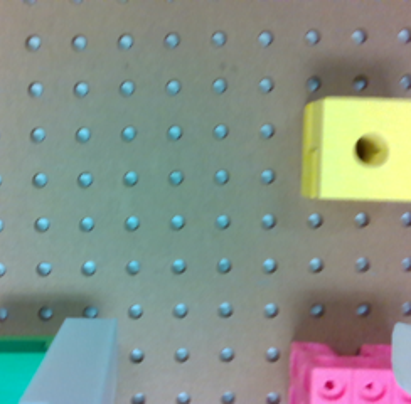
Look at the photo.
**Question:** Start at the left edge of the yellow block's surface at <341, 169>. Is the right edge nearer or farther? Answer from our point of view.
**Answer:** Farther

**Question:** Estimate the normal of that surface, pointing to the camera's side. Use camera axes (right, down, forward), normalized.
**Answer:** (0.10, 0.05, -0.99)

